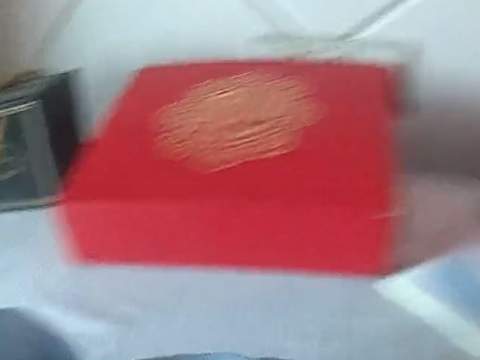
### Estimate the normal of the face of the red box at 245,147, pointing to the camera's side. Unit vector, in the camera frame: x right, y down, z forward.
(-0.17, -0.66, -0.73)

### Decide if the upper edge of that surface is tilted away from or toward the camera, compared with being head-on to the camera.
away

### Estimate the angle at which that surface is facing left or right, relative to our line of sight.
left by 13 deg

